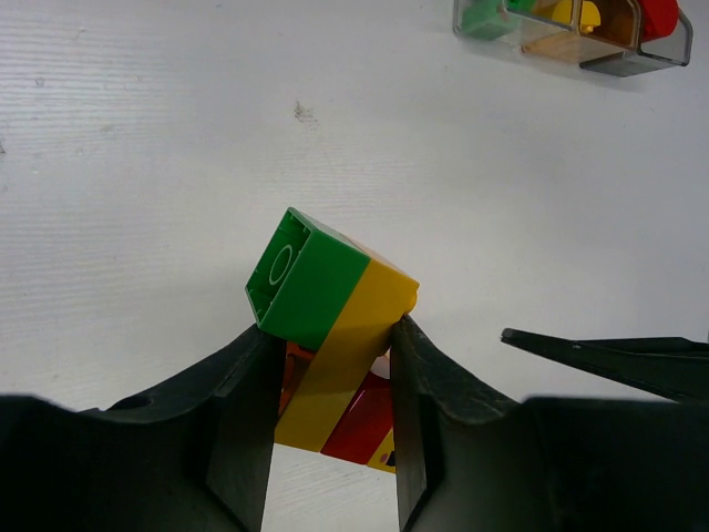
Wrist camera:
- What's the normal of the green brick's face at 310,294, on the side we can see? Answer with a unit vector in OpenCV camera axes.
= x=0.32, y=0.29, z=-0.90
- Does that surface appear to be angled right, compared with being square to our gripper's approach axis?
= Yes.
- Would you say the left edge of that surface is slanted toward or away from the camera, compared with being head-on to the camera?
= Toward.
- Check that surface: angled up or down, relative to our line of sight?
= Down.
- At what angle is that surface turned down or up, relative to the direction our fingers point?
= 32 degrees up.
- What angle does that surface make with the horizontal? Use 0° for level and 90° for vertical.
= 11 degrees.
